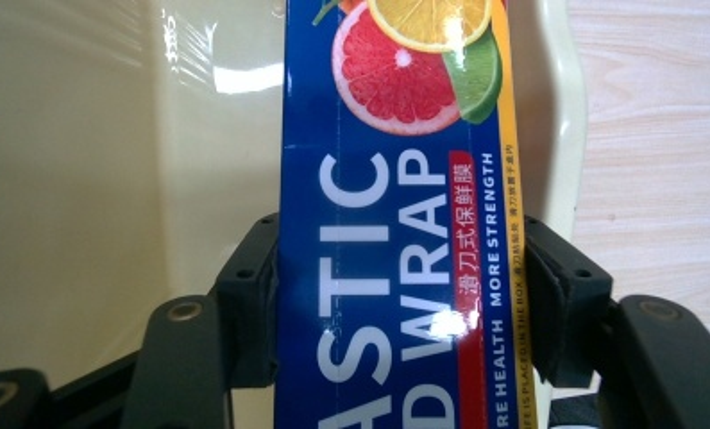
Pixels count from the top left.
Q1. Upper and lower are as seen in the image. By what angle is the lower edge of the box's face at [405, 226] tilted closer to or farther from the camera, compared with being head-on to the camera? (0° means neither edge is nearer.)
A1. 5° closer to the camera

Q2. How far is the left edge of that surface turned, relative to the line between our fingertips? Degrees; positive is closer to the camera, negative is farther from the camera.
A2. 0

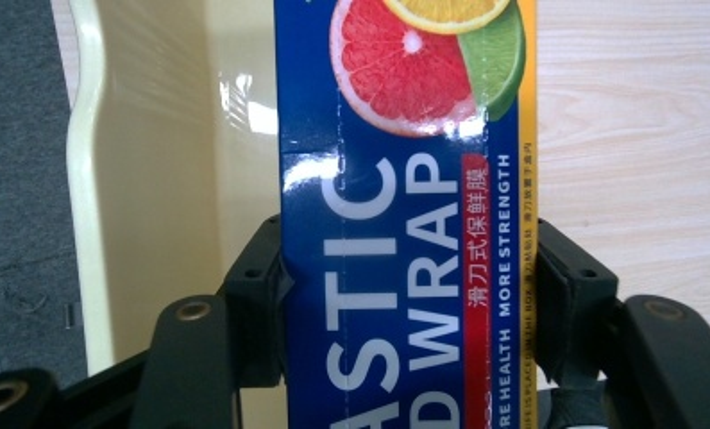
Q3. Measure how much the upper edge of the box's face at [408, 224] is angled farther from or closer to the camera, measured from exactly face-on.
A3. 3° closer to the camera

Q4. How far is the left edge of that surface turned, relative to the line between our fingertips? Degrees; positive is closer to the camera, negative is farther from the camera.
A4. 0

